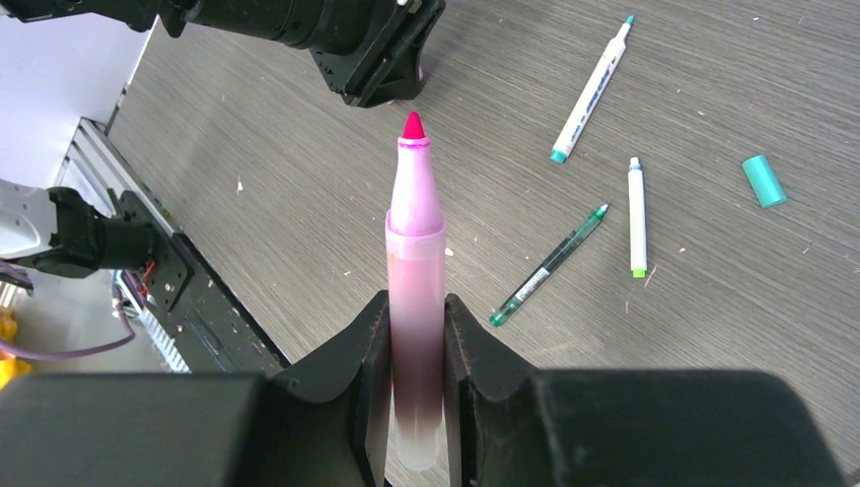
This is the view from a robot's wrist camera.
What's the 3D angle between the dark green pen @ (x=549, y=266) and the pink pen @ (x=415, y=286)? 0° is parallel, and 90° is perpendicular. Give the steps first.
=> Ends: upper (x=608, y=204); lower (x=493, y=324)
Axis, lower to upper (right, down, forward): (0.62, -0.74, -0.26)
Other ends: upper (x=413, y=113); lower (x=417, y=470)
Other axis, lower to upper: (0.00, -0.93, -0.37)
Result: 38 degrees
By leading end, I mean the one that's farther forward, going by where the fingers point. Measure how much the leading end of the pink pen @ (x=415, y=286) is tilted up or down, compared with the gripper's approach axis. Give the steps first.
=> Ends: upper (x=413, y=113); lower (x=417, y=470)
Axis, lower to upper (right, down, forward): (0.00, -0.93, -0.37)
Fingers: (-0.01, -0.76, 0.65)
Result: 62 degrees up
